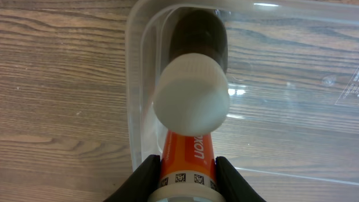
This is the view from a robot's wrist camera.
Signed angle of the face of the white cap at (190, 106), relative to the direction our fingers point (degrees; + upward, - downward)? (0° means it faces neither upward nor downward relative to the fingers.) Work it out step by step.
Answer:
Normal (right, down, forward): (-0.13, 0.52, -0.85)
Fingers: (0.03, -0.46, 0.89)
Result: -4
